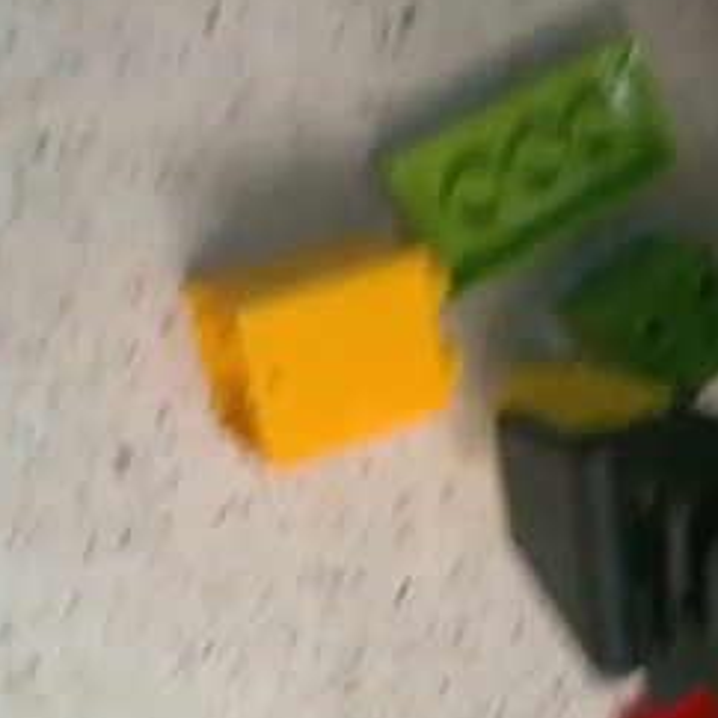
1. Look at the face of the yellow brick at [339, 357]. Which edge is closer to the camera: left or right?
left
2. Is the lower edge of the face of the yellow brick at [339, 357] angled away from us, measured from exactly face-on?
yes
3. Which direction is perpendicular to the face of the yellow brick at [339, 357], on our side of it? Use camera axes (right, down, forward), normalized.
[0.40, 0.22, -0.89]
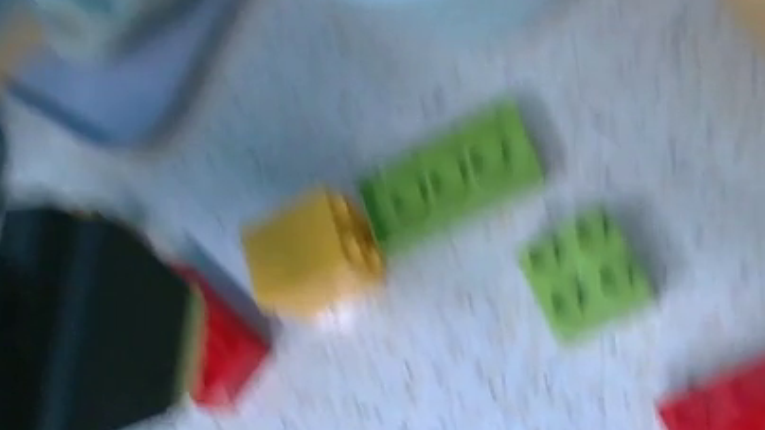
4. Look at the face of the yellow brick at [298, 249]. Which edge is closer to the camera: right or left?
right
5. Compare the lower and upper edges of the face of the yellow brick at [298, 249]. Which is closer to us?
lower
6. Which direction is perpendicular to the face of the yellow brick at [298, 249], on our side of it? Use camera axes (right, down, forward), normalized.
[-0.44, -0.26, -0.86]
